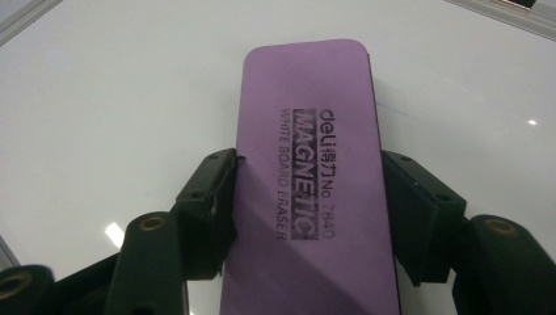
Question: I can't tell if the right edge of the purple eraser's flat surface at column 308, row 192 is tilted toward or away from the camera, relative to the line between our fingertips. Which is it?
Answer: toward

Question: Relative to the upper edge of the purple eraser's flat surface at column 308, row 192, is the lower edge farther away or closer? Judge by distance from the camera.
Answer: closer

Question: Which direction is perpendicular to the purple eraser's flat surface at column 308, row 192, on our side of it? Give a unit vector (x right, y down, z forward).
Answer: [-0.13, -0.31, -0.94]

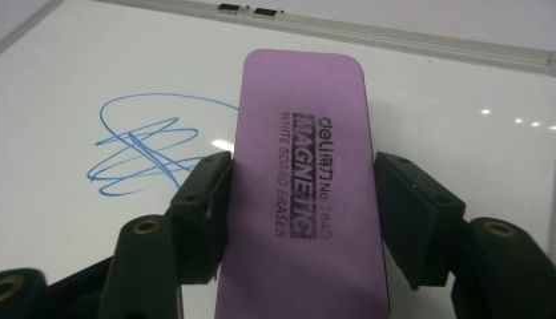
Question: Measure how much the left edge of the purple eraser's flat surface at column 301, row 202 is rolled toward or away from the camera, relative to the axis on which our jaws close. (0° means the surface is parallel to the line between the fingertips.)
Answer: away by 2°

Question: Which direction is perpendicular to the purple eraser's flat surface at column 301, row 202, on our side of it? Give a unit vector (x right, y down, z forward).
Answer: [-0.01, -0.38, -0.92]

